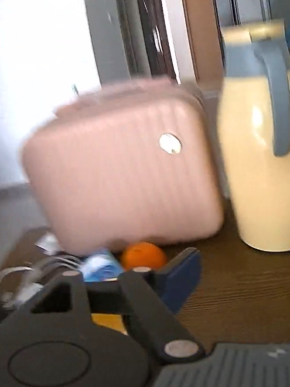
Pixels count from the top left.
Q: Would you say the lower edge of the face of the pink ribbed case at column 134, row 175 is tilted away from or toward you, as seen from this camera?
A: away from me
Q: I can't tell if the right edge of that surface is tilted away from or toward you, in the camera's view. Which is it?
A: toward me
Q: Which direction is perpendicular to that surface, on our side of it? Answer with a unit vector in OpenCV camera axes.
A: [-0.16, 0.49, -0.86]
